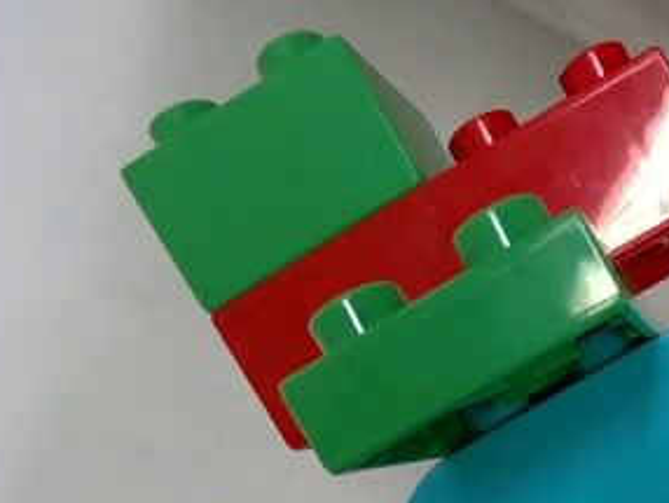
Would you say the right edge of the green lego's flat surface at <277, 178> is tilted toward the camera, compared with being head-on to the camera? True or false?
True
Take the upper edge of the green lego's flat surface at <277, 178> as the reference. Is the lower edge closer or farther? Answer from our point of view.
Closer
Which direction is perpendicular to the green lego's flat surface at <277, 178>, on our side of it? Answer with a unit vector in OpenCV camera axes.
[-0.38, -0.13, -0.91]
